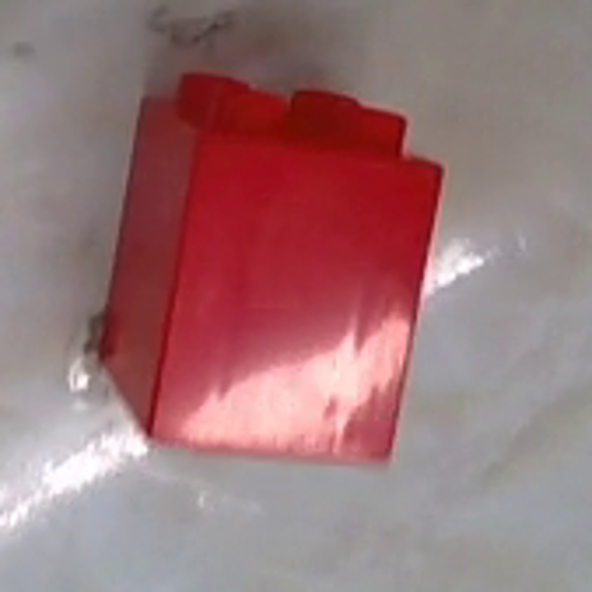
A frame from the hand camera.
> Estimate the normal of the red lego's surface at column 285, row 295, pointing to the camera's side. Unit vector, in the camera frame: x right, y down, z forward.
[0.31, 0.27, -0.91]
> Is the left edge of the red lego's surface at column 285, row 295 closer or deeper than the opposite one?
Closer
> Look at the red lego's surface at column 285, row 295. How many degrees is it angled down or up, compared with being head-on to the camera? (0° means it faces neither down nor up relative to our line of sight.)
Down by 16 deg
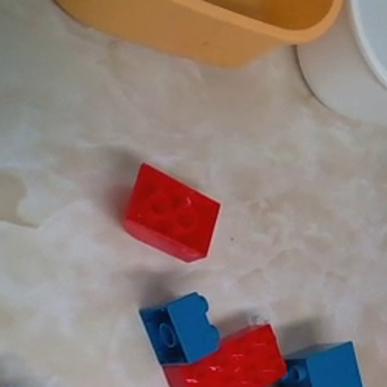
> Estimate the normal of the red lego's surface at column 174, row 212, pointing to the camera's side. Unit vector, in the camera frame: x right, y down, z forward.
[0.48, -0.21, -0.85]
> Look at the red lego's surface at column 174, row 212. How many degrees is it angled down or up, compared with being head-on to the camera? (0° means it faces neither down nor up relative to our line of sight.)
Up by 12 deg
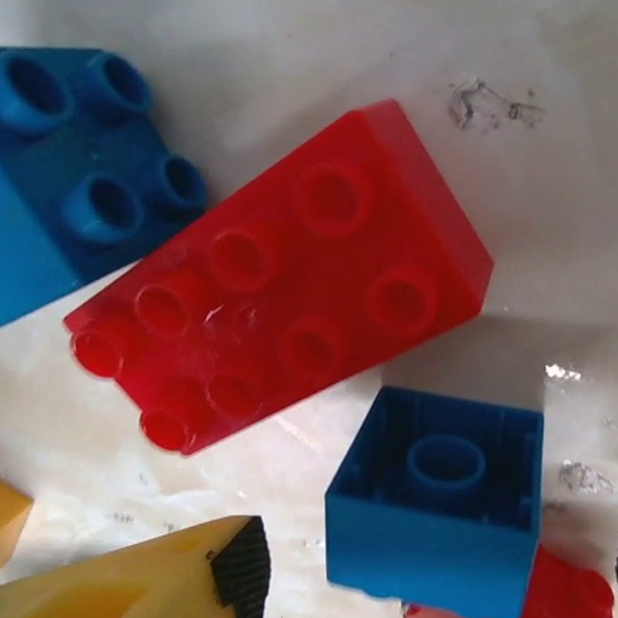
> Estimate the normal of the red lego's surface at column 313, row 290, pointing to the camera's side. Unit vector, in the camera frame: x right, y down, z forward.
[-0.37, 0.40, -0.83]
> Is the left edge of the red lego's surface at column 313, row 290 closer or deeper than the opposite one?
Deeper
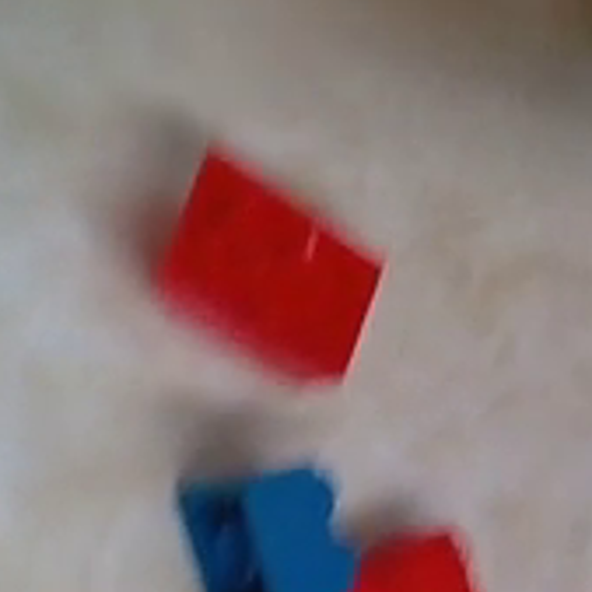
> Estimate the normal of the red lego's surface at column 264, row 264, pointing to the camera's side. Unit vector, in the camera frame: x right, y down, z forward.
[0.47, -0.12, -0.87]
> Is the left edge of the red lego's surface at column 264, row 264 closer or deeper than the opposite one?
Closer
